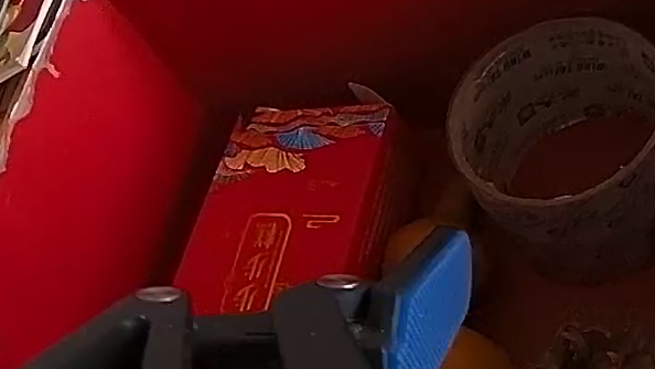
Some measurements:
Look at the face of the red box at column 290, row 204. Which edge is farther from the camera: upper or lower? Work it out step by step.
Normal (right, down, forward): x=-0.47, y=-0.52, z=-0.71
Result: upper
